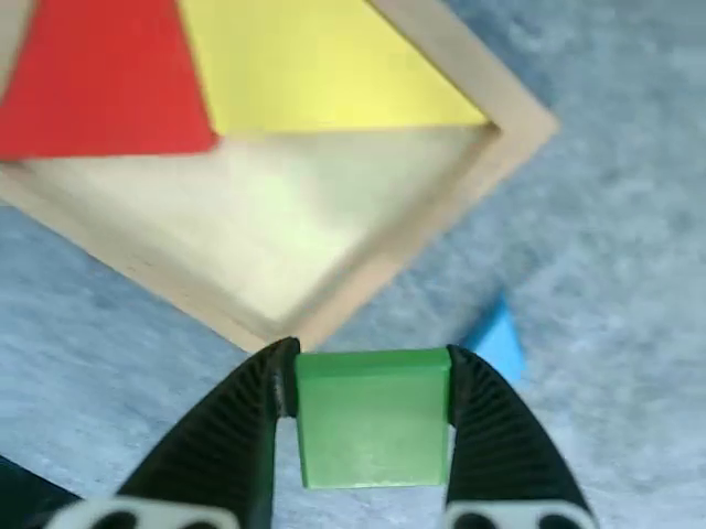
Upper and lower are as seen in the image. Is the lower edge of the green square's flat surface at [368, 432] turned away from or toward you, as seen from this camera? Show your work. Normal (right, down, forward): x=-0.06, y=0.30, z=-0.95
Result: Away
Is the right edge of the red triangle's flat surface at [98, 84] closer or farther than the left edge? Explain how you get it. Normal (right, down, forward): x=-0.13, y=0.55, z=-0.83
Result: Closer
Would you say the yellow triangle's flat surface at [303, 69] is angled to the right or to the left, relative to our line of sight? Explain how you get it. Normal (right, down, forward): x=-0.11, y=0.56, z=-0.82
Result: Left
